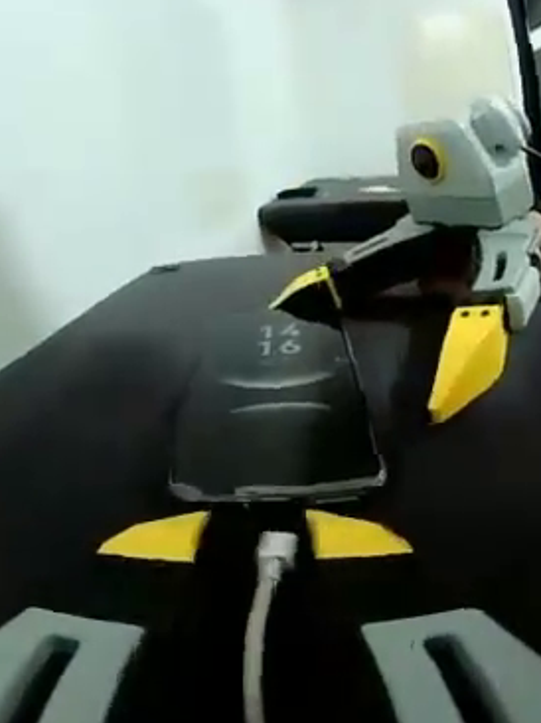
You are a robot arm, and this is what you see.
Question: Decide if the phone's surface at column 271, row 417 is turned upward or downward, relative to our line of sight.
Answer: up

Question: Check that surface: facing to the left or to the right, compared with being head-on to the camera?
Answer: left

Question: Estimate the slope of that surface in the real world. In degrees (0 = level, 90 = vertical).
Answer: 1°

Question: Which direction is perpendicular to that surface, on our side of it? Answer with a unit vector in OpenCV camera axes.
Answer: [-0.12, -0.87, -0.47]

